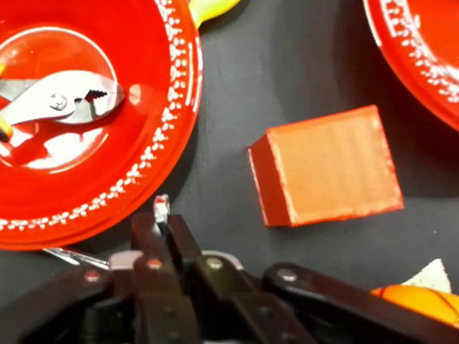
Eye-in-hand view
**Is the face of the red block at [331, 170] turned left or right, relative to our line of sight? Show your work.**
Normal (right, down, forward): [0.15, -0.13, -0.98]
Result: right

